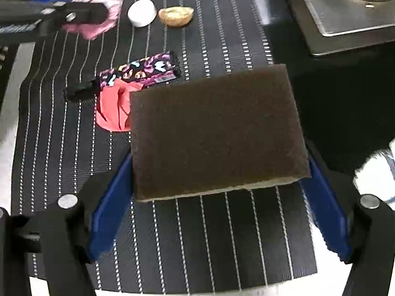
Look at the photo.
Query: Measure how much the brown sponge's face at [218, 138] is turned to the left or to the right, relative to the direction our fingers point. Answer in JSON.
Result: {"direction": "left", "degrees": 7}
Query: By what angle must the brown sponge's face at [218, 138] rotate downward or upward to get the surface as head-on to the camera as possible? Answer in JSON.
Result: {"turn": "down", "degrees": 11}
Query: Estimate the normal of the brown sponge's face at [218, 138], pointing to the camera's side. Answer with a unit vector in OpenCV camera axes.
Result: (-0.17, -0.16, -0.97)
